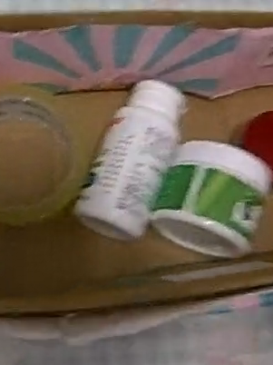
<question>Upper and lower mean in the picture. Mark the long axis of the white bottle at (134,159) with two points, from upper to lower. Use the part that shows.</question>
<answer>(162,82) and (105,236)</answer>
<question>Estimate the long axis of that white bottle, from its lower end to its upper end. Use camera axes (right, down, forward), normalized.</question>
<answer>[0.32, -0.90, 0.29]</answer>
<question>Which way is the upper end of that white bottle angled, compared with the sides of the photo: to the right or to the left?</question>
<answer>Right</answer>
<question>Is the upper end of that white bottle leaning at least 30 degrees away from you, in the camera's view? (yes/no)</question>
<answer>No</answer>
